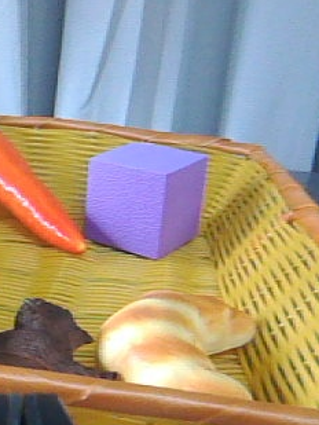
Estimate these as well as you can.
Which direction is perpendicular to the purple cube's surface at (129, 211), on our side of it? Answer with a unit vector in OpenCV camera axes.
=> [-0.42, 0.28, -0.86]
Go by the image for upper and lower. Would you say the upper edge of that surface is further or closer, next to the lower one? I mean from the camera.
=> Closer.
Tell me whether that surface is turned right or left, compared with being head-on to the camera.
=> Left.
